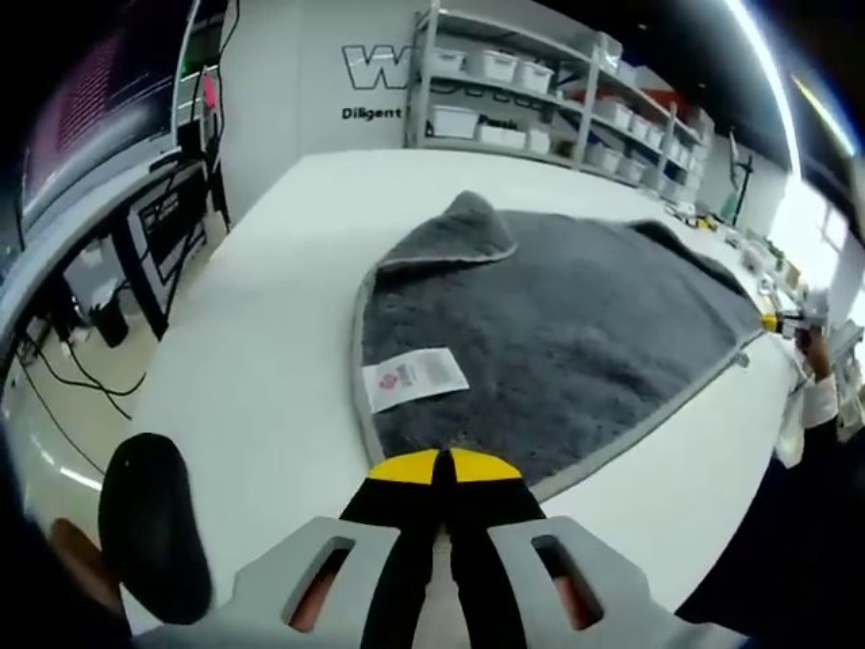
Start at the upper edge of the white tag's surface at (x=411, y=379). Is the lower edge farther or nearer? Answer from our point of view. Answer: nearer
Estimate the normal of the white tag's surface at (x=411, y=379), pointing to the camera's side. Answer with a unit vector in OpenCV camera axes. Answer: x=0.05, y=-0.74, z=-0.68
